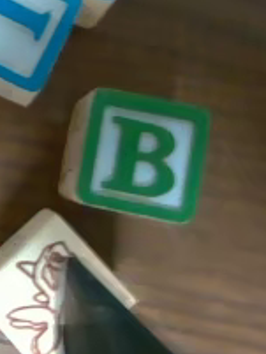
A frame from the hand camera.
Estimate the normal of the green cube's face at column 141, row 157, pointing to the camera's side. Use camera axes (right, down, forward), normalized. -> [0.24, 0.01, -0.97]
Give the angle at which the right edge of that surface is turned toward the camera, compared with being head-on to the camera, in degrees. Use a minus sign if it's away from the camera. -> -14
